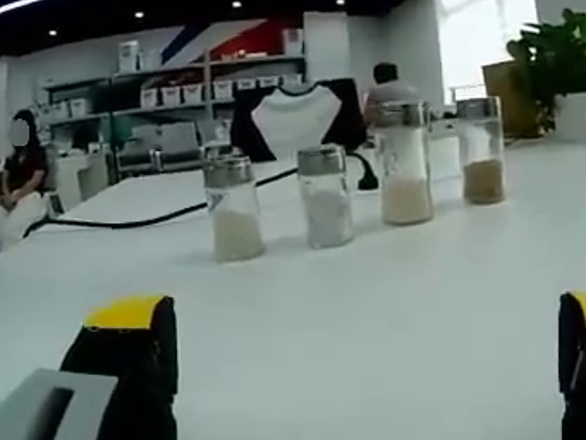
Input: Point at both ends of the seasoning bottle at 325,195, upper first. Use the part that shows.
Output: 319,145 and 333,246
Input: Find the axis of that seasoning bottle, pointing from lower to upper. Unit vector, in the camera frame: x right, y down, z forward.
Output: x=-0.15, y=-0.96, z=-0.22
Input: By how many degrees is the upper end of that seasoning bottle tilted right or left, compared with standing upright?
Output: Left by 1°.
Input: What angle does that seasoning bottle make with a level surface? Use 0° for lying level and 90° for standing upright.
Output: 87°.
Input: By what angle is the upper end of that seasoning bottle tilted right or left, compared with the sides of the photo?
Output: Left by 8°.
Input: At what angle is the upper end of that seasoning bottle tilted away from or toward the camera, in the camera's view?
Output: Toward the camera by 10°.
